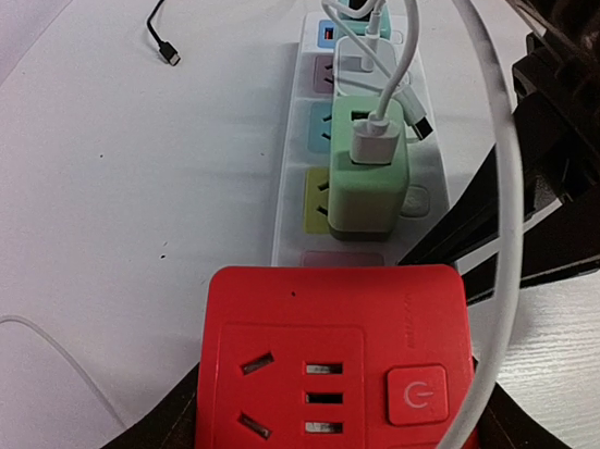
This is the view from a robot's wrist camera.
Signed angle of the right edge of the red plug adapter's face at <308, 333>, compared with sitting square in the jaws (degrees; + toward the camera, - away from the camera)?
2
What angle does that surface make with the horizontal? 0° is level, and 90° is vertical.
4°
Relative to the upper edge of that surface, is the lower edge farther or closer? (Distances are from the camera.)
closer
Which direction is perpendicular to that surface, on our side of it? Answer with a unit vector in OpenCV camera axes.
x=-0.13, y=-0.45, z=-0.88
